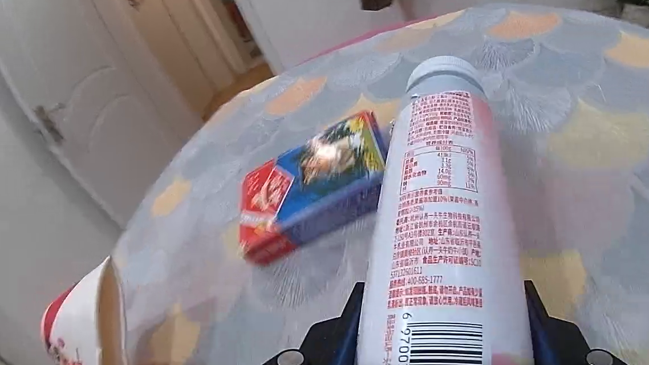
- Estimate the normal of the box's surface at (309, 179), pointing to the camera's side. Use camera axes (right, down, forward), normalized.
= x=-0.49, y=-0.59, z=-0.64
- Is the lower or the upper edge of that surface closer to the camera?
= Lower.
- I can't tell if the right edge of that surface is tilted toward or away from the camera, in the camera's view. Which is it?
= Toward.
